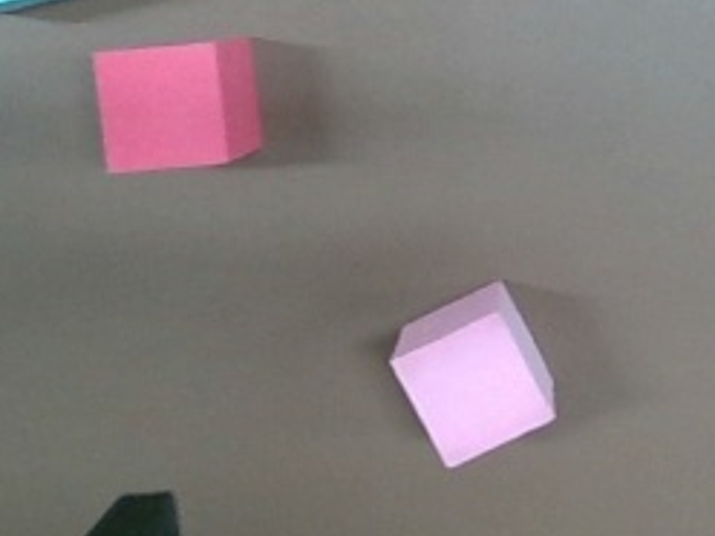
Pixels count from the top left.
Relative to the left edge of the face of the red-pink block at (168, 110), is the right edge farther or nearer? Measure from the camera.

Nearer

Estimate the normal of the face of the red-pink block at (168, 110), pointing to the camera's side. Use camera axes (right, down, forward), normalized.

[-0.19, 0.22, -0.96]

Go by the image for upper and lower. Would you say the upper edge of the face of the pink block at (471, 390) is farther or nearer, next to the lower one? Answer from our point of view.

Nearer

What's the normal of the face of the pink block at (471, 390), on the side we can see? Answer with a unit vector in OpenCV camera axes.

[-0.17, 0.22, -0.96]

